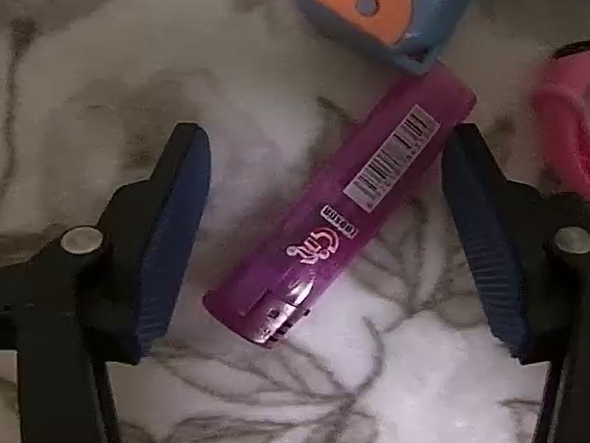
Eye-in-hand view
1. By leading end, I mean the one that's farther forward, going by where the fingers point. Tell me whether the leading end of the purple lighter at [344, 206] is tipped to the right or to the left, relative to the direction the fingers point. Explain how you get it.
Ends: upper [450, 72]; lower [232, 333]
Axis, lower to upper (right, down, forward): x=0.64, y=-0.77, z=-0.02
Fingers: x=0.03, y=-0.63, z=0.78
Result: Right.
